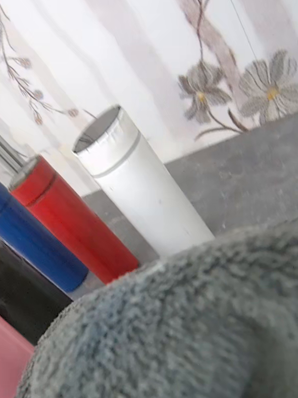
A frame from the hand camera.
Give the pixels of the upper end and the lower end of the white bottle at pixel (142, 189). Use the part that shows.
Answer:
(89, 124) and (195, 254)
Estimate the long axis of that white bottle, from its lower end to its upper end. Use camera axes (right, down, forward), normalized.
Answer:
x=-0.59, y=-0.67, z=-0.45
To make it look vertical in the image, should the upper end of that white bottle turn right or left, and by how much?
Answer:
Turn it 39° right.
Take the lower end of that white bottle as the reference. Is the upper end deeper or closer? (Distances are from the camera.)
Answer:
Closer.
